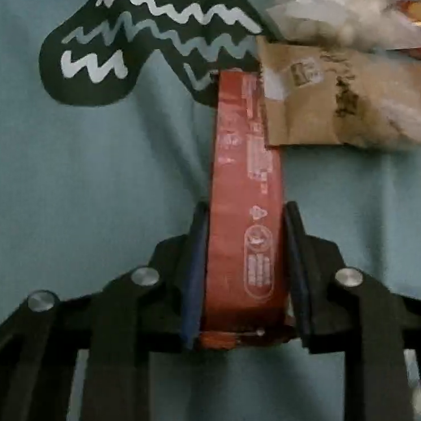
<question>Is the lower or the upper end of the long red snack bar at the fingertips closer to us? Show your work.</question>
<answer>Ends: upper <238, 70>; lower <252, 347>
Axis, lower to upper (right, down, forward): x=0.01, y=-0.88, z=0.47
Result: the lower end</answer>
